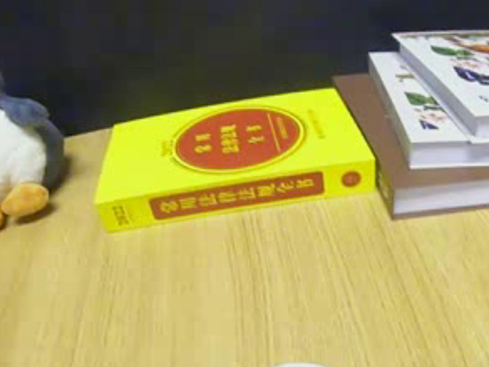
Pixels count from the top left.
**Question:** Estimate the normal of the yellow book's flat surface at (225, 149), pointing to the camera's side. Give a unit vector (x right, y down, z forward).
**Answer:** (-0.15, -0.81, -0.57)

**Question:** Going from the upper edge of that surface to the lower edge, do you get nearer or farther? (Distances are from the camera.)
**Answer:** Nearer.

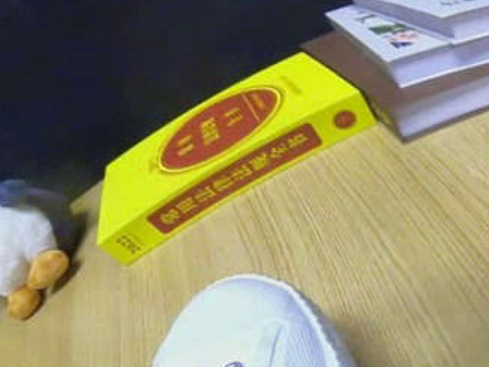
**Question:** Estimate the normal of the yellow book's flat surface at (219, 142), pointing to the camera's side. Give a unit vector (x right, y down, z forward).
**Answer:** (-0.53, -0.69, -0.49)

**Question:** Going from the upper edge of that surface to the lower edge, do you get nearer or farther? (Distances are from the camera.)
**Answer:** Nearer.

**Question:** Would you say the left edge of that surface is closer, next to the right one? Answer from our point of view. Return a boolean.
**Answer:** False

